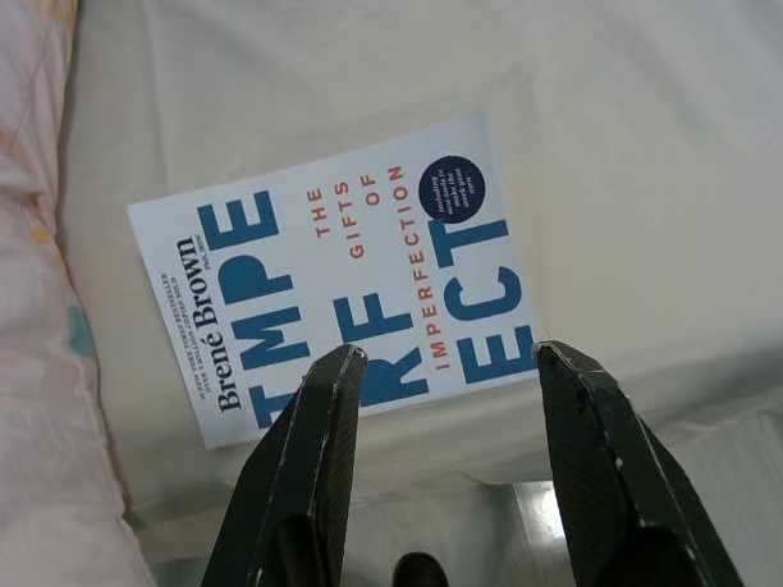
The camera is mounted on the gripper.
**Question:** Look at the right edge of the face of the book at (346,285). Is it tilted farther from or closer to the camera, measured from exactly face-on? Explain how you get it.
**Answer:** Normal (right, down, forward): (-0.08, 0.05, -1.00)
Result: closer to the camera

